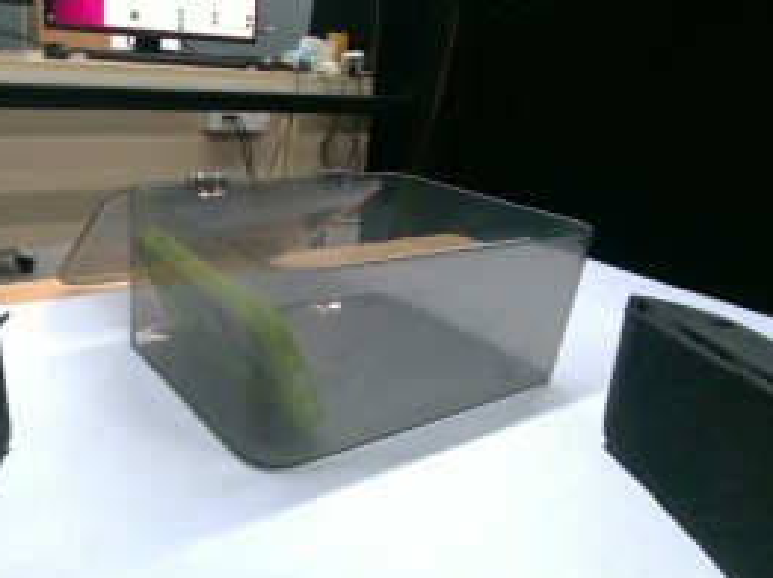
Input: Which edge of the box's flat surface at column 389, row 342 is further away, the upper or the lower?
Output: Lower
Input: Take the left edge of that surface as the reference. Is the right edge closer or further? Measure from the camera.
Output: Further
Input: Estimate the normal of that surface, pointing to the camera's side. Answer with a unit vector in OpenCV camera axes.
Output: (0.65, 0.37, -0.66)
